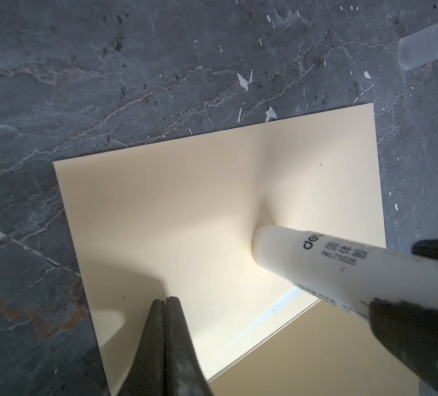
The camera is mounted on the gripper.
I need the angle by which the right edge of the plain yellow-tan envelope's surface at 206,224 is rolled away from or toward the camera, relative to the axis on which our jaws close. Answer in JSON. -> {"direction": "away", "degrees": 23}
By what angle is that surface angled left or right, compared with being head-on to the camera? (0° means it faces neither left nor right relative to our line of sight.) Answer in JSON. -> {"direction": "right", "degrees": 35}
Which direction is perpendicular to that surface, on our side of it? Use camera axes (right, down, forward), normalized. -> (0.61, 0.03, -0.79)
